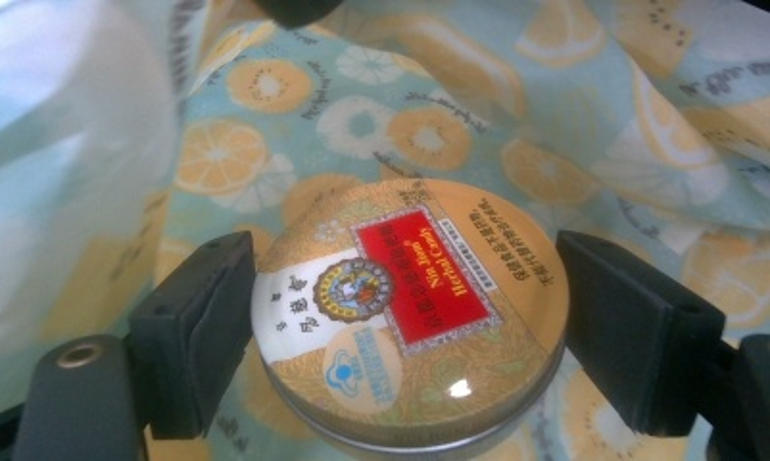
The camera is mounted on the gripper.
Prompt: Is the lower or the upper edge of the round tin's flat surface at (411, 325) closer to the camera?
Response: The lower edge.

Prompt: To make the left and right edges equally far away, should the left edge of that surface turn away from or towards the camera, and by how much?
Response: Turn it towards the camera by 2°.

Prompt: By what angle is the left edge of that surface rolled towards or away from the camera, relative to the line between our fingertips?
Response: Away from the camera by 8°.

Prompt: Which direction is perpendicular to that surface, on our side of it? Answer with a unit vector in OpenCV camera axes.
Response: (-0.09, -0.65, -0.75)

